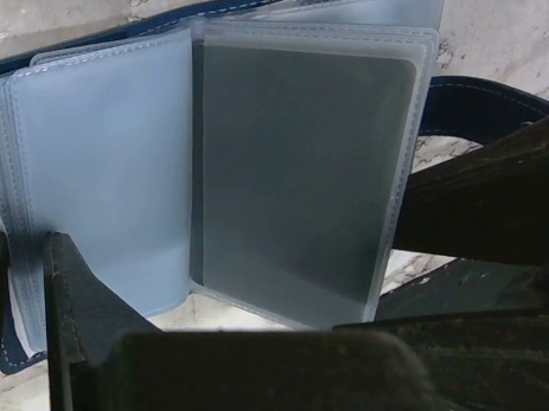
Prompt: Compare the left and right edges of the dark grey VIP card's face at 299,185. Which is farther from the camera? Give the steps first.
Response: Normal (right, down, forward): (-0.36, 0.44, -0.82)
Result: left

